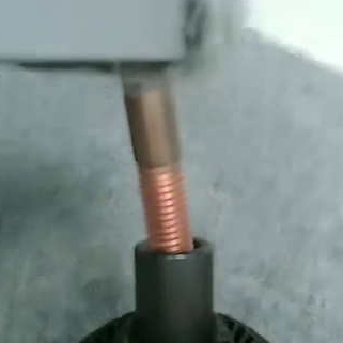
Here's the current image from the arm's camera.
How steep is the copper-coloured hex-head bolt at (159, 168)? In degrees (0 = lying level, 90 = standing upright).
57 deg

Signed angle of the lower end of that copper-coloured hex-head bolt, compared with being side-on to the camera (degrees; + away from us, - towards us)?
8

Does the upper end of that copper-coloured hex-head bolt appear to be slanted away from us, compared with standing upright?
Yes

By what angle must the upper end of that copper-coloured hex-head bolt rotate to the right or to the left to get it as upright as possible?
Turn it to the right by 17 deg

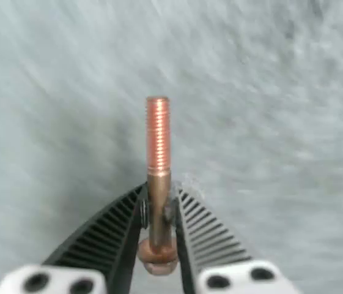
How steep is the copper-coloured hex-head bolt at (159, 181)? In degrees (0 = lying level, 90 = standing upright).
4 deg

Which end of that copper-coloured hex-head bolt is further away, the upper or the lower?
The lower end

